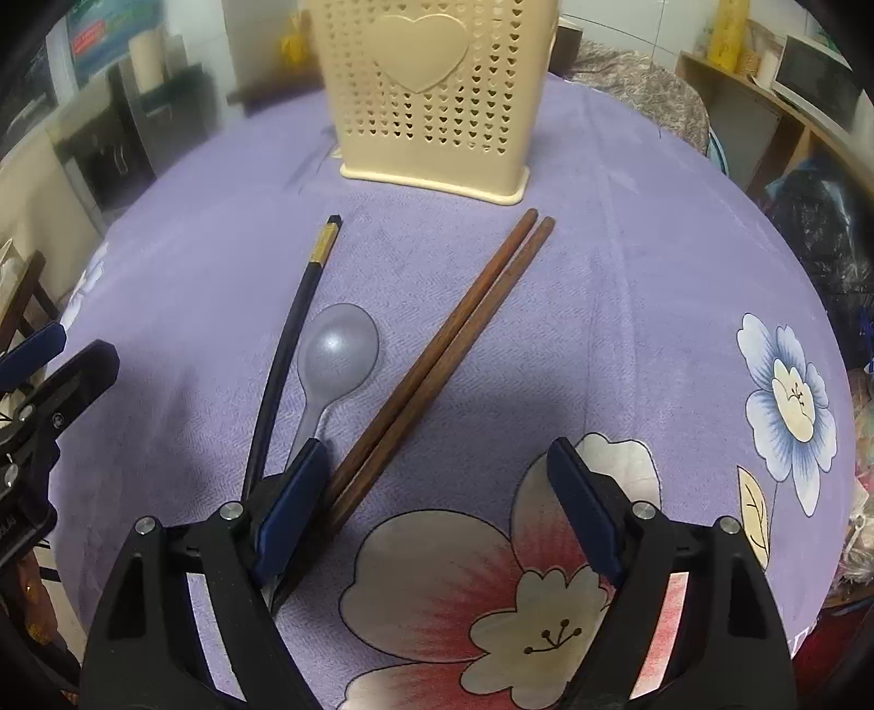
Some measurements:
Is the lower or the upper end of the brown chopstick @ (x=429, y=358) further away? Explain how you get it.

Ends: upper (x=537, y=210); lower (x=321, y=505)
Axis, lower to upper (right, down, forward): [0.53, -0.74, 0.41]
Result: the upper end

